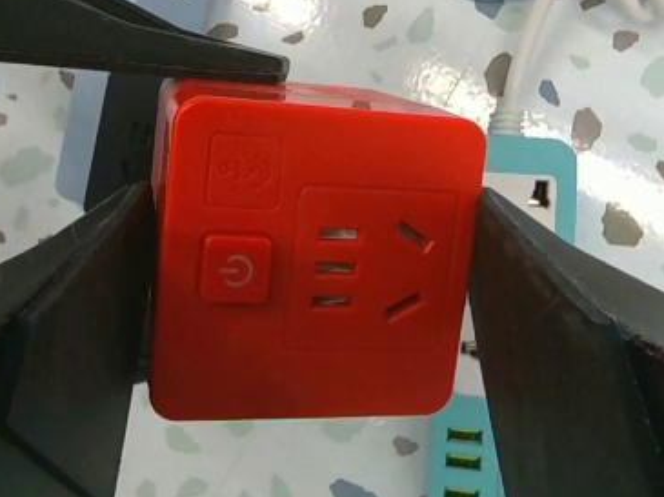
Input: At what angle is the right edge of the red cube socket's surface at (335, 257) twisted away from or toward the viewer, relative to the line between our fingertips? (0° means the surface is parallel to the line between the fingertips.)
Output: 12 degrees away.
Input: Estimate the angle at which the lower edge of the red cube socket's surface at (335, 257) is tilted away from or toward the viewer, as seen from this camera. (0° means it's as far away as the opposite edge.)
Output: 16 degrees away.
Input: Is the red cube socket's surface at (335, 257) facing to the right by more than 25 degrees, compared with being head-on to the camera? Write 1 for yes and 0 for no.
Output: 0
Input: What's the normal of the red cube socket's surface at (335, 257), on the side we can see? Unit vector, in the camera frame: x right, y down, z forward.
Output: [0.22, 0.26, -0.94]
